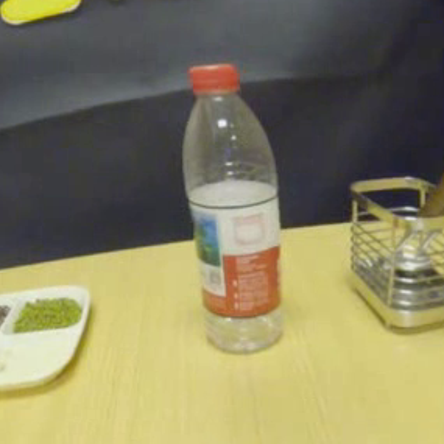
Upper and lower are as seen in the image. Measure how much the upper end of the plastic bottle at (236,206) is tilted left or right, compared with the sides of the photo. Left by 6°.
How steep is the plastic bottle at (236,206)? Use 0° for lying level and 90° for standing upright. 83°.
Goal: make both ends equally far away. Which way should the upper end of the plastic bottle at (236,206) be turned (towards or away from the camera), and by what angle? Turn it away from the camera by 13°.
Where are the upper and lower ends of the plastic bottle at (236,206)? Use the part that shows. (216,65) and (243,351)
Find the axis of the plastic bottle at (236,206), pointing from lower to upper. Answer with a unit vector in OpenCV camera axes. [-0.07, -0.97, -0.23]
